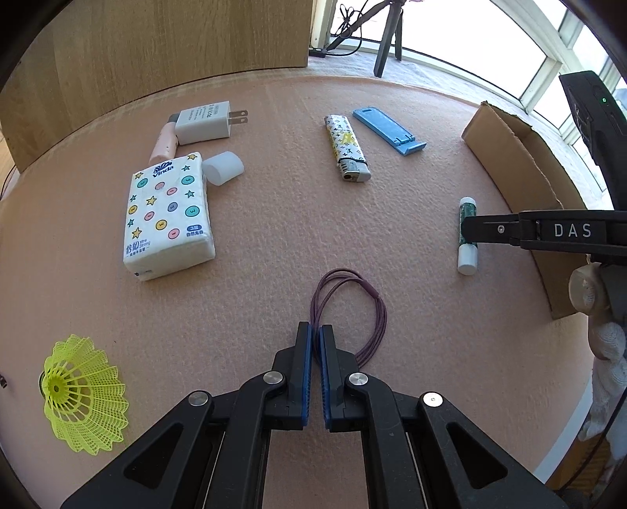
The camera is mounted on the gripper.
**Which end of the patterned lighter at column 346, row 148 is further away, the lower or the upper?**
the upper end

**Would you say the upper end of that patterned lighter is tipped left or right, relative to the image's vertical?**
left

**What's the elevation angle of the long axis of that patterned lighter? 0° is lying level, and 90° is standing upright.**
1 degree

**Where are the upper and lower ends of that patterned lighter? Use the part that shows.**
column 333, row 113 and column 358, row 183

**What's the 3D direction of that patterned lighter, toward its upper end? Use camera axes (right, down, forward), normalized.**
x=-0.14, y=-0.90, z=0.40

